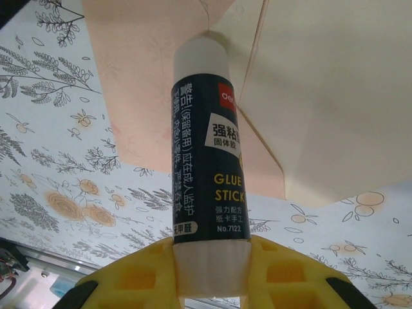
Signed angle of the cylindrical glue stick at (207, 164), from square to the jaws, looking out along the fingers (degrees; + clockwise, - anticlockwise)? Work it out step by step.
Ends: upper (196, 36); lower (219, 297)
Axis, lower to upper (right, down, forward): [-0.09, -0.95, 0.31]
Fingers: [0.00, -0.42, 0.91]
Result: -6
